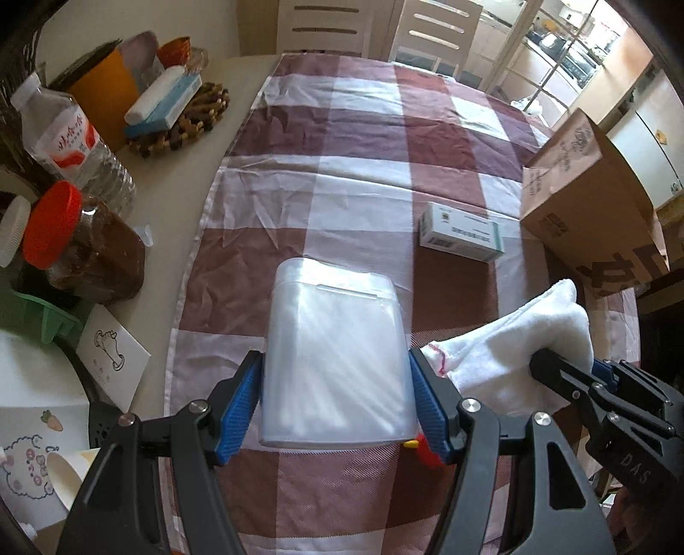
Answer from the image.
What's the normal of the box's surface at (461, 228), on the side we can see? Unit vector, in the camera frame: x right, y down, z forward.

x=0.13, y=-0.31, z=-0.94

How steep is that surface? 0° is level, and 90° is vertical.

1°.

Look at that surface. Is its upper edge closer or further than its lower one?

Further.

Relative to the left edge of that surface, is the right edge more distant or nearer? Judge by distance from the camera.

More distant.

